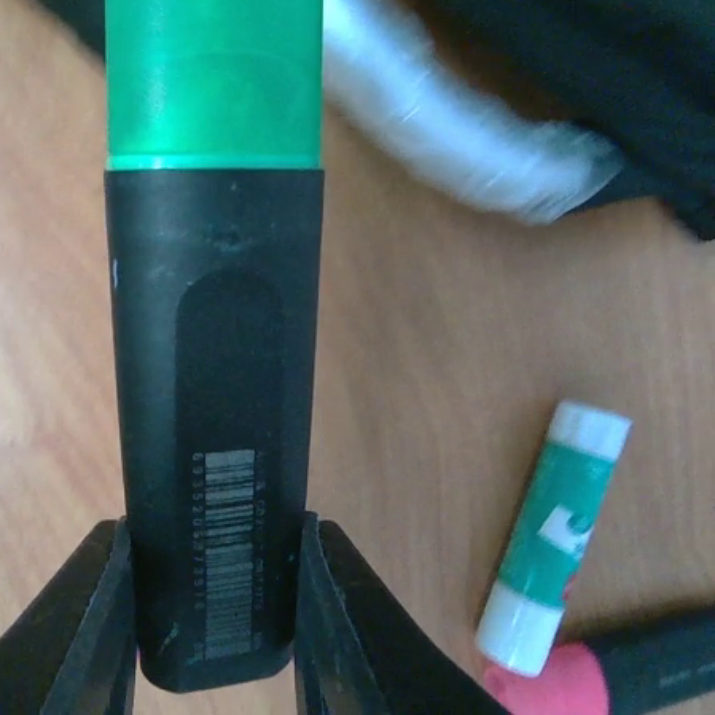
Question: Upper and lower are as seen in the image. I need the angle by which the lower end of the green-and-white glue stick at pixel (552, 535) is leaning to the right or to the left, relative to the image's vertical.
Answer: 20 deg left

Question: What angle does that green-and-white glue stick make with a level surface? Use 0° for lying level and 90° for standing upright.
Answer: 0 deg

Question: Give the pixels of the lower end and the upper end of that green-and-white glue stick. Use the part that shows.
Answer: (505, 666) and (596, 408)

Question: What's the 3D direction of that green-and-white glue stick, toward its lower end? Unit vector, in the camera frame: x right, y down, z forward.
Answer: x=-0.32, y=0.95, z=-0.02

